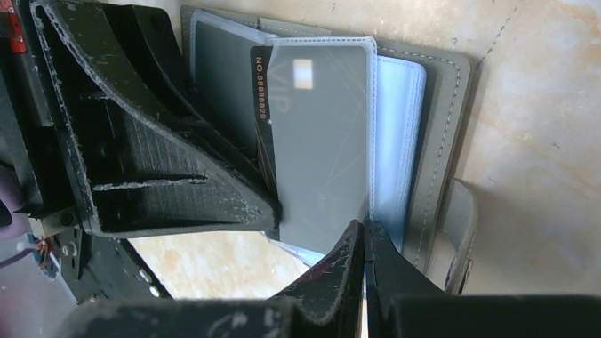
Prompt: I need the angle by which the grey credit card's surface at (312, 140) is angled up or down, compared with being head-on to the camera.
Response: 13° down

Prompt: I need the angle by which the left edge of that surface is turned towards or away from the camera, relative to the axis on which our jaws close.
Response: 31° away from the camera

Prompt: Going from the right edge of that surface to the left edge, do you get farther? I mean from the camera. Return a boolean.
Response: true

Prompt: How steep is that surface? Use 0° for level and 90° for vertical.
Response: 5°

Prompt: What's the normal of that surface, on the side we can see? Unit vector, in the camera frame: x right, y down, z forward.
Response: x=-0.66, y=0.23, z=-0.71

